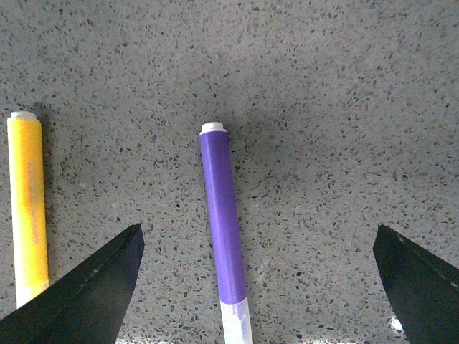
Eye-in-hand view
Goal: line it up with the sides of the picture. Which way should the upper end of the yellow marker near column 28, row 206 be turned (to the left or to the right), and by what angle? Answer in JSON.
{"turn": "right", "degrees": 3}

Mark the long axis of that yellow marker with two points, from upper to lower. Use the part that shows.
column 23, row 111 and column 32, row 304

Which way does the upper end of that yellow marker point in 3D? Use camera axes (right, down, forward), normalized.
x=-0.06, y=-1.00, z=0.04

